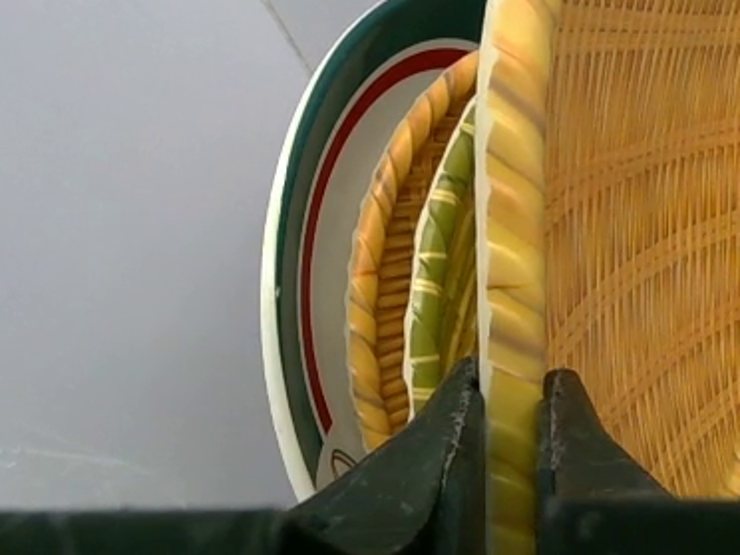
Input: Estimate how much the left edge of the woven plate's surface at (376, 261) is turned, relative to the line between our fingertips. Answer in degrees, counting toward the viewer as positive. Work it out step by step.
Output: Normal (right, down, forward): (0.19, -0.14, -0.97)
Line between the fingertips: (0.97, 0.00, -0.23)
Result: 24
